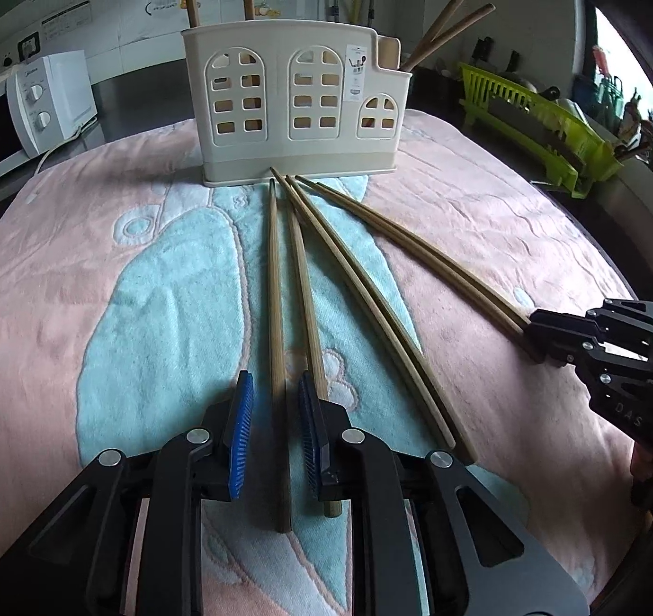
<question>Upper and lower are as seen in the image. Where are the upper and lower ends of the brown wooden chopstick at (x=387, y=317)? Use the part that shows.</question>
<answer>(x=286, y=176) and (x=468, y=466)</answer>
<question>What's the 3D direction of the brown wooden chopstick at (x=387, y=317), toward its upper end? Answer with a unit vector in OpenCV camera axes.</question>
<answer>(-0.42, -0.77, 0.48)</answer>
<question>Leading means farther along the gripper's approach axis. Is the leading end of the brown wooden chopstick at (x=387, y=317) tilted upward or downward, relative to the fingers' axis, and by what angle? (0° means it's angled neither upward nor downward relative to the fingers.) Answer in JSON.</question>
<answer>{"direction": "up", "degrees": 39}</answer>
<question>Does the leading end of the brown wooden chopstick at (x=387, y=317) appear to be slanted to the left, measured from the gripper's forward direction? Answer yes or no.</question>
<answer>yes</answer>
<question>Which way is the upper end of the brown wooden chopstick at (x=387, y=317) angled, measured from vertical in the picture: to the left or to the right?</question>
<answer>left</answer>
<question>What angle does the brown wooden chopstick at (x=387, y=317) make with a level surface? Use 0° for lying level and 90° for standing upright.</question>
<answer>2°</answer>
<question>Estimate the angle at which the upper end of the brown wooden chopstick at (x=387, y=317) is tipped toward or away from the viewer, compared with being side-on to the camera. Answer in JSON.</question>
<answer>{"direction": "away", "degrees": 31}</answer>
